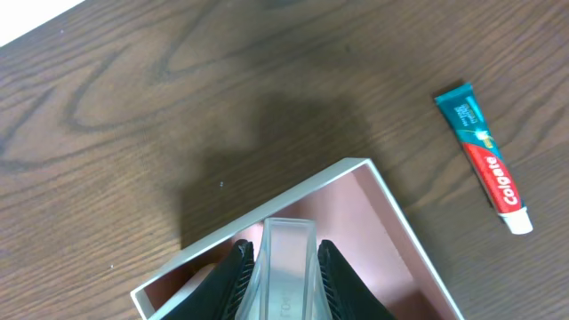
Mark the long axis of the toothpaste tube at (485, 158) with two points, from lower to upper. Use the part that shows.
(523, 233) and (450, 90)

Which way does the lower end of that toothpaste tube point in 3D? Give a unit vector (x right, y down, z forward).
x=0.39, y=0.91, z=-0.10

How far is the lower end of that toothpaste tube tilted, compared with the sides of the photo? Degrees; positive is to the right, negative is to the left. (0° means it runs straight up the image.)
27

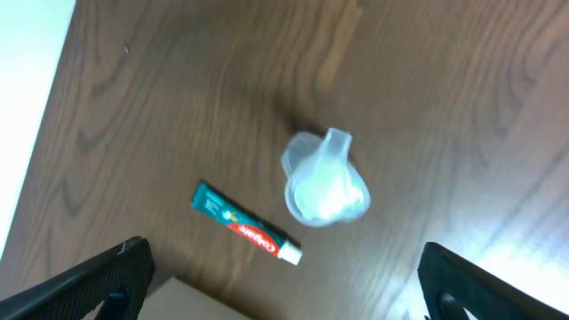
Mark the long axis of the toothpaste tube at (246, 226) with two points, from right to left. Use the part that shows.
(299, 259) and (193, 192)

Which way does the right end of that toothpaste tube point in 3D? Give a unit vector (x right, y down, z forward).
x=0.86, y=0.47, z=-0.22

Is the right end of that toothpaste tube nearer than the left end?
yep

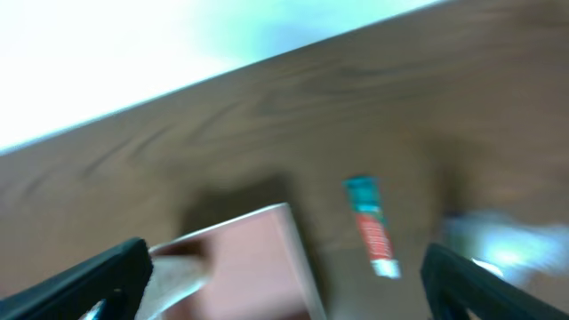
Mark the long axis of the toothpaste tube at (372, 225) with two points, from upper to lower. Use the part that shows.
(357, 176) and (388, 279)

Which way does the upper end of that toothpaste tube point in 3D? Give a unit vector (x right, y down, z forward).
x=-0.23, y=-0.95, z=0.23

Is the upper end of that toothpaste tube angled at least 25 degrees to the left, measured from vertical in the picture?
nope

